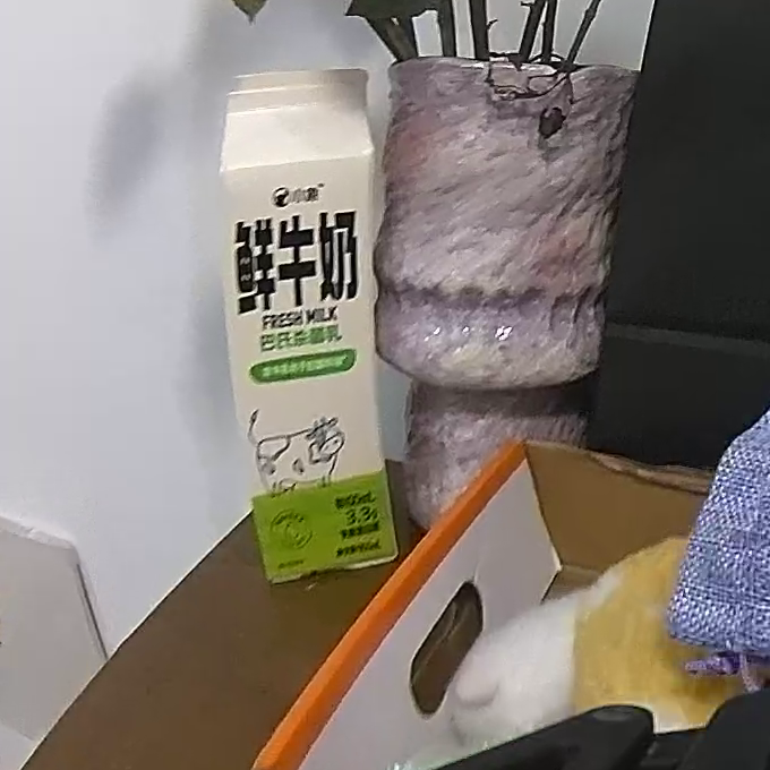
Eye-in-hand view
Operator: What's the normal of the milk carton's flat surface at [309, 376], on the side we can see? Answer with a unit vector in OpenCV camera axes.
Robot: (0.15, 0.32, -0.94)
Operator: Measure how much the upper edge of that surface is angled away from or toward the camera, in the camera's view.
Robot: Toward by 18°.
